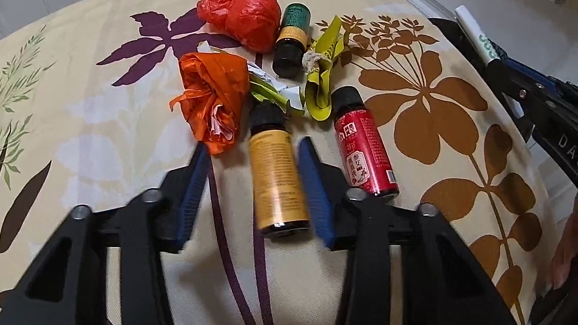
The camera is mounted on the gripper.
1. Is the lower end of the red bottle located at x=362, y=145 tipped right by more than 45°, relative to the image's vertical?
no
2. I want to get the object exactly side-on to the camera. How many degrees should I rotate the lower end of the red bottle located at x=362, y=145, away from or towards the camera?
turn it away from the camera by 26°
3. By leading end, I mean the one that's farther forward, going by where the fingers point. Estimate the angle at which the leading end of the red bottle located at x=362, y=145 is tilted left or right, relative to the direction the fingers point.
left by 7°
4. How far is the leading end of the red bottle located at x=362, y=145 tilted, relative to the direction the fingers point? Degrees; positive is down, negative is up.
-29
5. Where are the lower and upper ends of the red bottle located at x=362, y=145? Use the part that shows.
x=383, y=202 and x=337, y=88
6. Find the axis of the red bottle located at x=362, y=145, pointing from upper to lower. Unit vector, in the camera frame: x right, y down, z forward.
(0.19, 0.88, -0.44)
